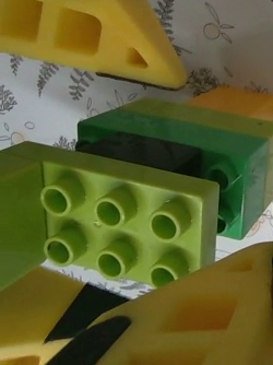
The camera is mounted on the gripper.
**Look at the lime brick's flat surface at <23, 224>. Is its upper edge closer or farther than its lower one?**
closer

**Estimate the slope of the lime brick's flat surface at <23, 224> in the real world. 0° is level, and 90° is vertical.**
85°

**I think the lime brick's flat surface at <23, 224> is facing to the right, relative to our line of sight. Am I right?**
yes

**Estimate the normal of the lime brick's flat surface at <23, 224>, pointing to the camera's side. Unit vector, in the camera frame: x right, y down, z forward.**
[0.76, 0.22, -0.61]

